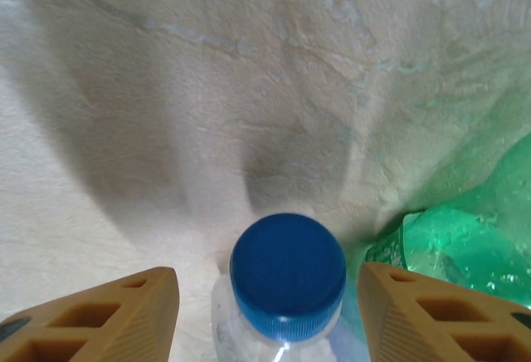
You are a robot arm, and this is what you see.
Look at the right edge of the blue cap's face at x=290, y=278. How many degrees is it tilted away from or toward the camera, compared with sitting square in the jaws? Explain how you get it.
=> Normal (right, down, forward): (0.12, -0.44, -0.89)
Line between the fingertips: (1.00, 0.01, 0.00)
Result: Away by 7 degrees.
